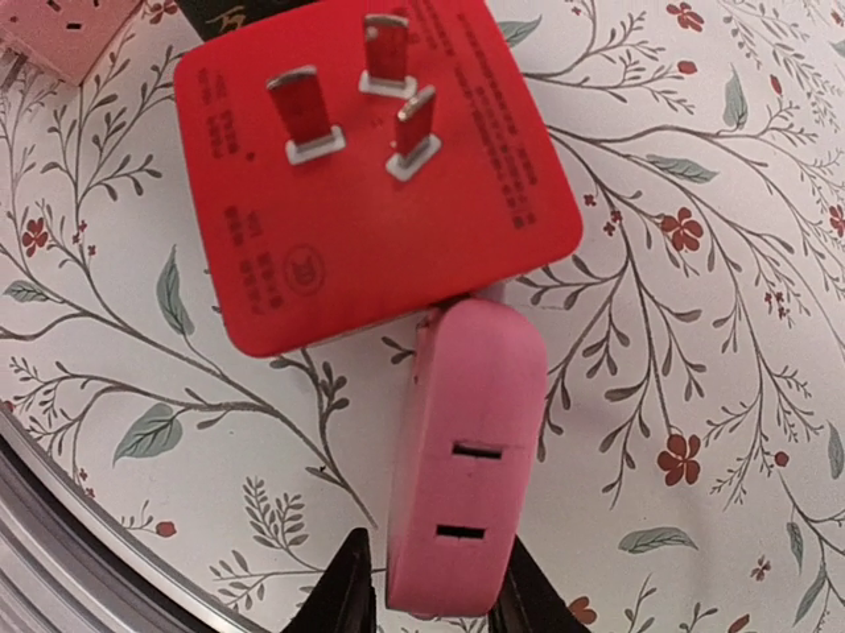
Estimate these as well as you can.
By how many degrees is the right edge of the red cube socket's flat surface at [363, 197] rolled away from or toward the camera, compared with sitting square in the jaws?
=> Away by 2 deg.
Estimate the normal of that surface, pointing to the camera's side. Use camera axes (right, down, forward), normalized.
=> (0.03, -0.02, -1.00)
